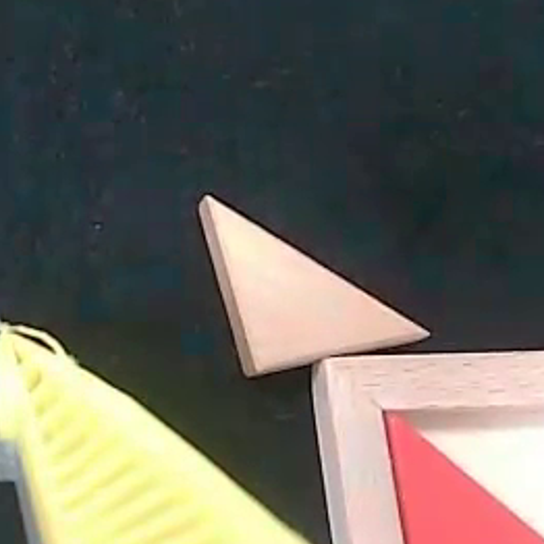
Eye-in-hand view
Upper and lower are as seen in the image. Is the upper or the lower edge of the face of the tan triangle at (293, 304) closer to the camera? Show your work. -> Normal (right, down, forward): [0.28, -0.25, -0.93]
Result: the lower edge
